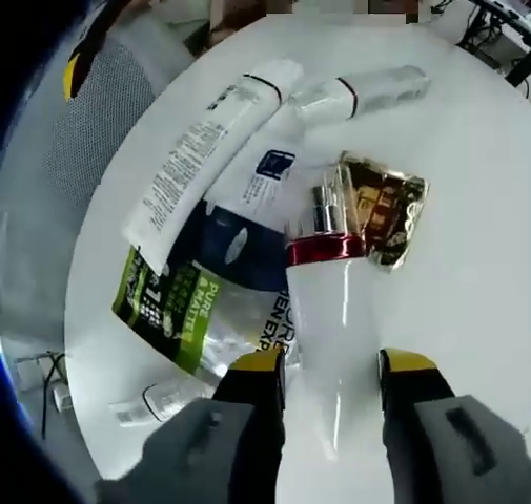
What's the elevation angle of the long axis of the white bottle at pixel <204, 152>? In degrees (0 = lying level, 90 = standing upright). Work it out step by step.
Ends: lower <142, 265>; upper <295, 60>
Axis, upper to lower (right, down, forward): x=-0.54, y=0.83, z=0.12
Up: x=-0.21, y=-0.12, z=-0.97
Result: 6 degrees.

